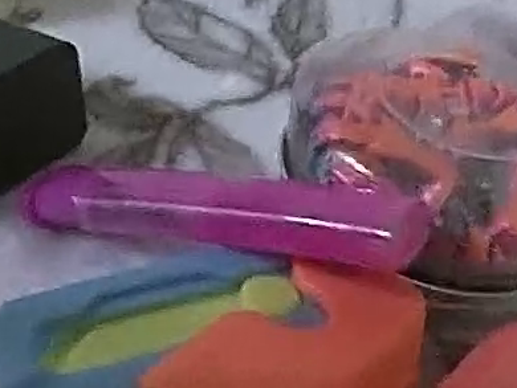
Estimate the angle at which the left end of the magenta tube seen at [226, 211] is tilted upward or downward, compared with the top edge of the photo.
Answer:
Upward by 7°
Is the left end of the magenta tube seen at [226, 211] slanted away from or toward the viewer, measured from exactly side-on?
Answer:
Away from the viewer
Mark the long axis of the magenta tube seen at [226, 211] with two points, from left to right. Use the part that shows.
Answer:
[22, 194] and [428, 243]
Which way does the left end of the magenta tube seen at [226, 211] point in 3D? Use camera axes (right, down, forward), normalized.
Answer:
(-0.89, -0.10, 0.44)
